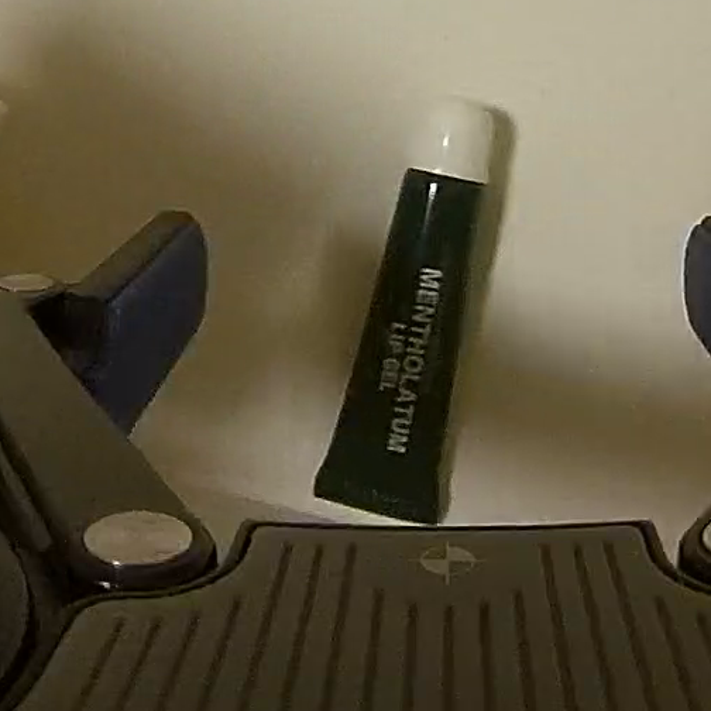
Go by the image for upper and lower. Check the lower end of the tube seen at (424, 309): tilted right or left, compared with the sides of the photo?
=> left
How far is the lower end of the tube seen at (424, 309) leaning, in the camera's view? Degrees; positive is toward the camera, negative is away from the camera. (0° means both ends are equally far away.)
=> -6
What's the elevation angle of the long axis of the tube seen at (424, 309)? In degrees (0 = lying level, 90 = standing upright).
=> 1°
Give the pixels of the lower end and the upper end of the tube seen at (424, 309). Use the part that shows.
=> (372, 514) and (474, 103)
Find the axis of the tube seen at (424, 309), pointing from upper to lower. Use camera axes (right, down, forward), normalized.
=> (-0.24, 0.96, 0.16)
